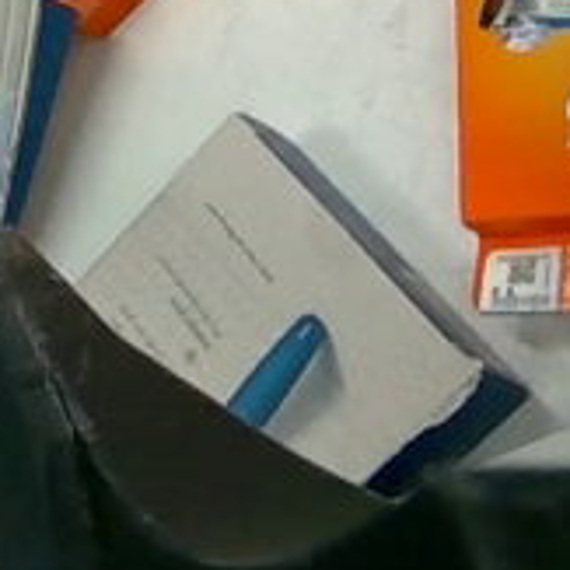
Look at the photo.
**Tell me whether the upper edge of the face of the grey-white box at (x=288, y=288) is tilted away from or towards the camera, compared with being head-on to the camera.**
Away.

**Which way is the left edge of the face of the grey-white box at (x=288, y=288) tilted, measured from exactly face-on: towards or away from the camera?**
Away.

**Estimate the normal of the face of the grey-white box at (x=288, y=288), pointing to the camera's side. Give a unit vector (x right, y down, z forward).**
(-0.49, -0.21, -0.84)

